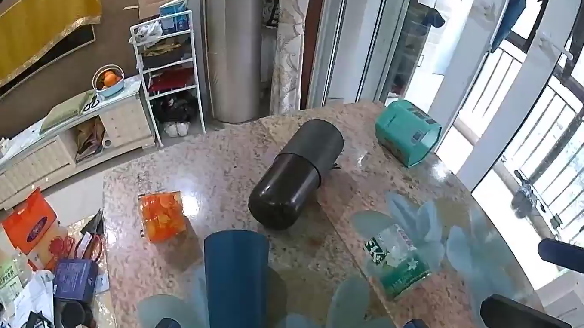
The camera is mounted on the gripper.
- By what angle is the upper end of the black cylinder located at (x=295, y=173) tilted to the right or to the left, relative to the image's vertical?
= 33° right.
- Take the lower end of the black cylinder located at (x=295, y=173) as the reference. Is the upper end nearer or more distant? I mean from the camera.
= More distant.
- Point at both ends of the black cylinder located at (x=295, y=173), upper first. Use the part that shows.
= (x=328, y=122) and (x=262, y=225)
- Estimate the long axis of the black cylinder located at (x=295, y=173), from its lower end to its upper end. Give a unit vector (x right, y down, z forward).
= (0.44, -0.67, 0.59)
